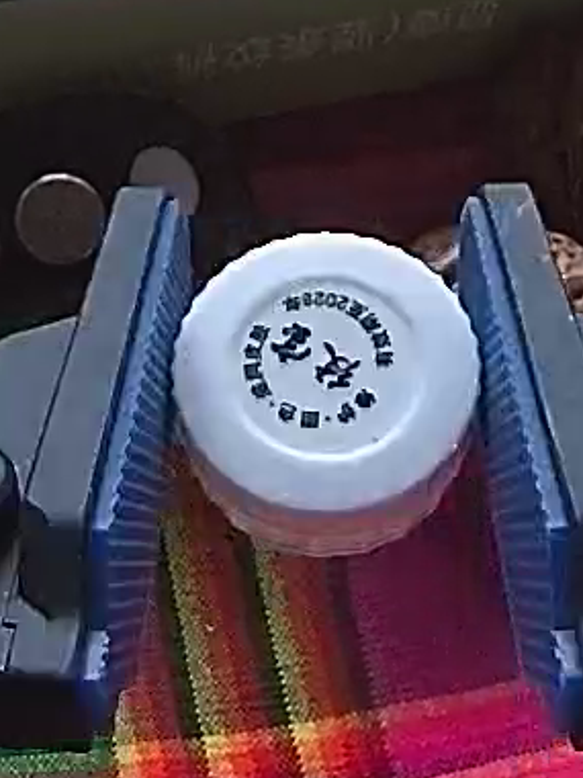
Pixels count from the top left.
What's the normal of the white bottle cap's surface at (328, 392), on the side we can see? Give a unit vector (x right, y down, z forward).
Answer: (-0.05, -0.34, -0.94)
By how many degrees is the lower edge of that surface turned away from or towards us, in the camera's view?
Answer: towards us by 20°
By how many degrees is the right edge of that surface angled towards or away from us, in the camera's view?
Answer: towards us by 1°
